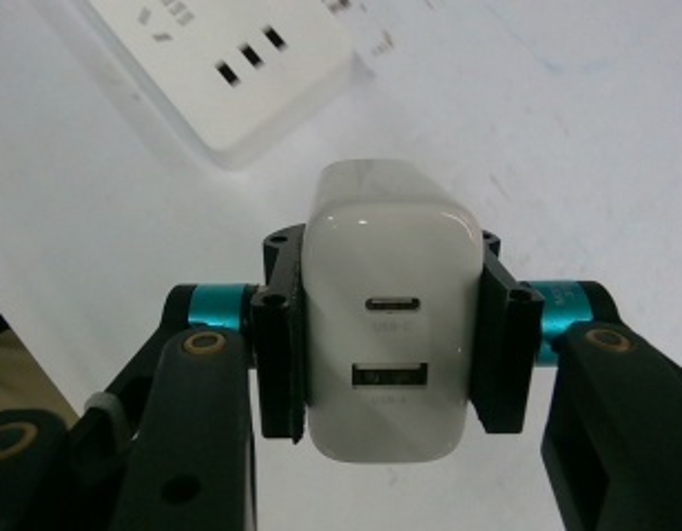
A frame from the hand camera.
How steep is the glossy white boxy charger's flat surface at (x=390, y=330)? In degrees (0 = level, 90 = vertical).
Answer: 23°
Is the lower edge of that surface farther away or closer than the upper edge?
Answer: farther away
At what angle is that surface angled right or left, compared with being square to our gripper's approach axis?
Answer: left by 1°
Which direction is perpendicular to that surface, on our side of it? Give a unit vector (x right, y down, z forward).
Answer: x=0.01, y=0.29, z=-0.96
